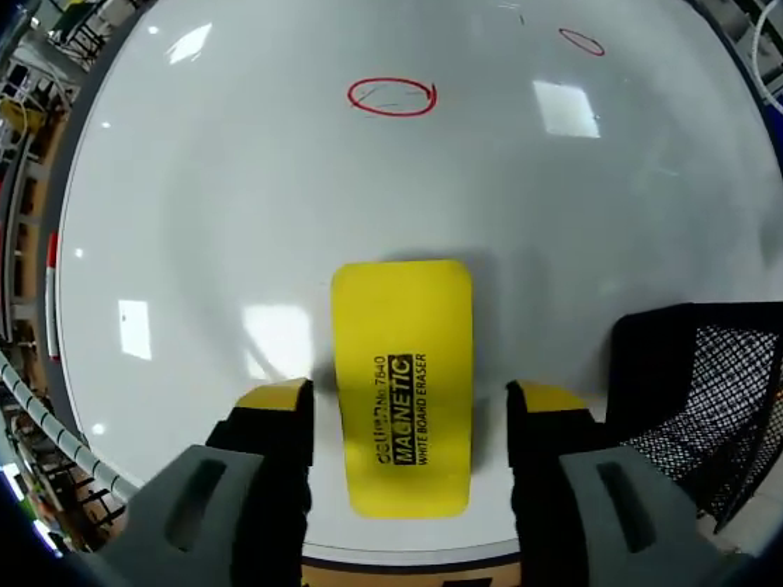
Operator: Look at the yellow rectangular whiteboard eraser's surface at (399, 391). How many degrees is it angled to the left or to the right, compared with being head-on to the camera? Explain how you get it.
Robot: Normal (right, down, forward): x=-0.11, y=0.00, z=-0.99
Result: 5° to the left
